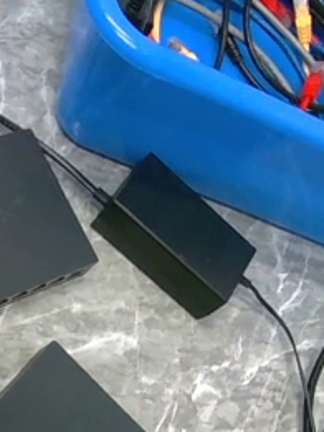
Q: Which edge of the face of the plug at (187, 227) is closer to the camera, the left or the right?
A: left
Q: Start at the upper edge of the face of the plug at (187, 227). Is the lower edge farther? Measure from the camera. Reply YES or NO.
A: NO
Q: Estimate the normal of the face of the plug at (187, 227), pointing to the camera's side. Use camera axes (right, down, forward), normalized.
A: (0.51, -0.44, -0.74)
